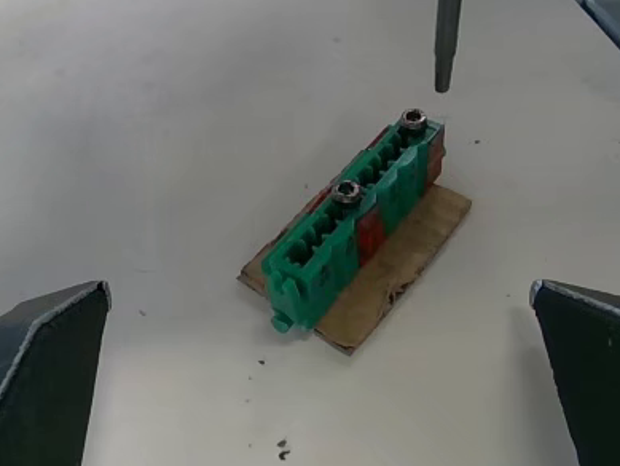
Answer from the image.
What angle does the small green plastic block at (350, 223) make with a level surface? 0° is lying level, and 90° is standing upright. 3 degrees.
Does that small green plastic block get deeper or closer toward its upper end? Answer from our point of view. Deeper.
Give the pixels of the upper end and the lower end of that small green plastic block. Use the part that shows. (439, 123) and (264, 319)
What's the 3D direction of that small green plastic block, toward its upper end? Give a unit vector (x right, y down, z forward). x=0.59, y=-0.64, z=0.49
